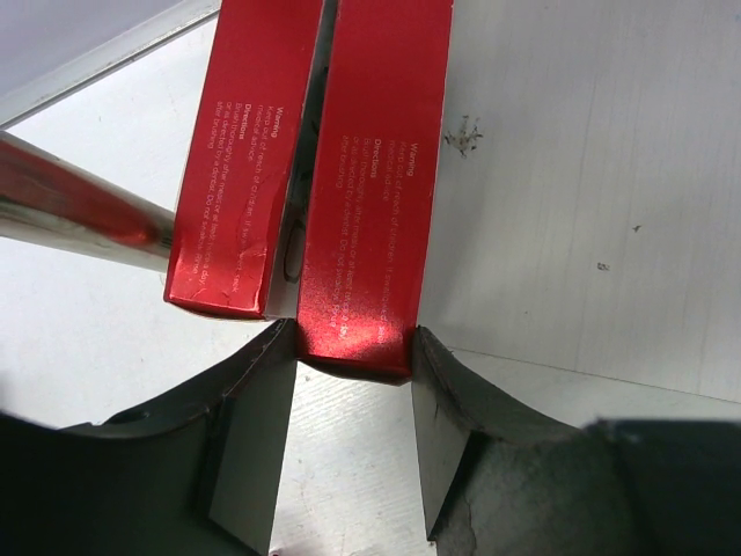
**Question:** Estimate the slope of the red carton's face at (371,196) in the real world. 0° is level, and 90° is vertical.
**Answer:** 4 degrees

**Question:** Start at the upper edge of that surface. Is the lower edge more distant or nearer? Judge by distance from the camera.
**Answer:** nearer

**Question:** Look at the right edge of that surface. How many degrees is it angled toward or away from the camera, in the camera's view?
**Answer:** 6 degrees toward

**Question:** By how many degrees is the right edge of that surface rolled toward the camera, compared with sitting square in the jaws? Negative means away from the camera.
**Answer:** 6

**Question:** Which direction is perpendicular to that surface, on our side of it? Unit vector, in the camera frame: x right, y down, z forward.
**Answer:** (-0.11, -0.09, -0.99)

